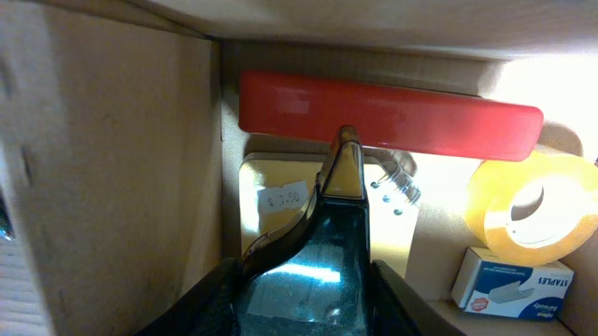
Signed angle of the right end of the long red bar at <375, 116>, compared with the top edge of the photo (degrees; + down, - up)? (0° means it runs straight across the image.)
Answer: 8
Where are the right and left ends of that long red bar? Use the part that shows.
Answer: <538, 138> and <239, 98>
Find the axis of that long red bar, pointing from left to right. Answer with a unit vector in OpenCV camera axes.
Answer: [0.99, 0.14, -0.03]
